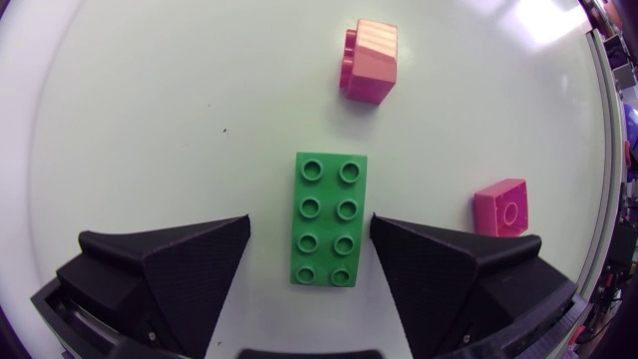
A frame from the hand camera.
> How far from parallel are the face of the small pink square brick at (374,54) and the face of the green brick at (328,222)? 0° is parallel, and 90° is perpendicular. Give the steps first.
Normal (right, down, forward): [-0.04, 0.03, -1.00]
Other normal: [-0.04, 0.02, -1.00]
Result: 1°
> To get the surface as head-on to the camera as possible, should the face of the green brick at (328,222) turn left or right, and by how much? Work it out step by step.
Normal (right, down, forward): [-0.04, 0.02, -1.00]
Result: 0°
